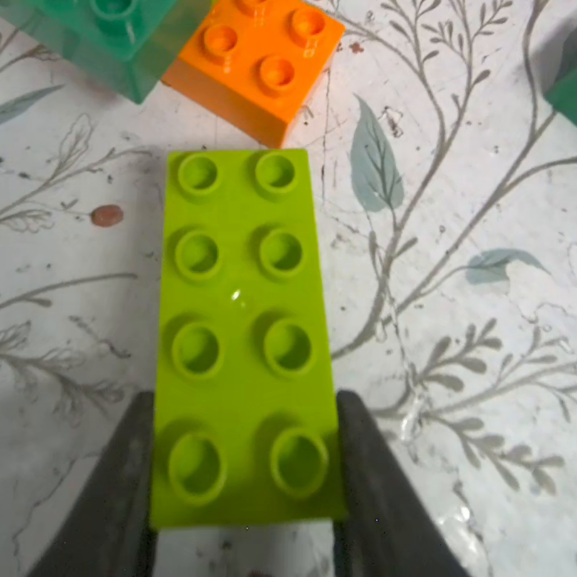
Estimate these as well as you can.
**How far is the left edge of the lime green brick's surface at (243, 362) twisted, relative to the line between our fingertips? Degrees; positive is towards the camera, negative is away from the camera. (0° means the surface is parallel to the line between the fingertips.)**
0

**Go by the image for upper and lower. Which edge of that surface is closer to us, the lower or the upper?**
The lower edge

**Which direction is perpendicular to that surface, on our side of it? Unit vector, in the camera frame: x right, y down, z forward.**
x=0.06, y=-0.27, z=-0.96

